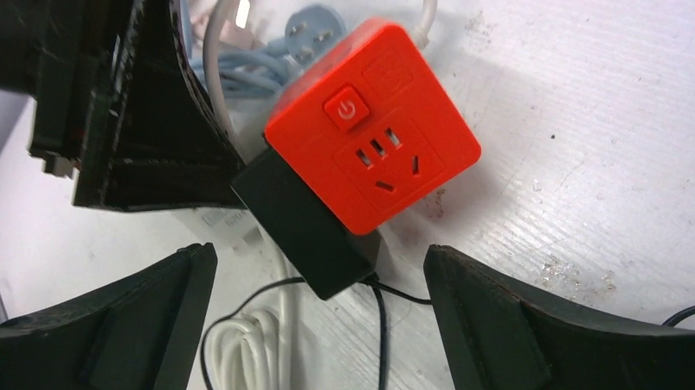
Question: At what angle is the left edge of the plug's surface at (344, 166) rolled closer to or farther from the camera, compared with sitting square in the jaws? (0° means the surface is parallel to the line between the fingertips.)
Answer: closer by 1 deg

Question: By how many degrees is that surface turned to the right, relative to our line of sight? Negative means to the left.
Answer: 4

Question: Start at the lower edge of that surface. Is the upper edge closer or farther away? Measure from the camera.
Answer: closer

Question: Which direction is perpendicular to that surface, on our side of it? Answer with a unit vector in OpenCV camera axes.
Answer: (0.08, 0.41, -0.91)

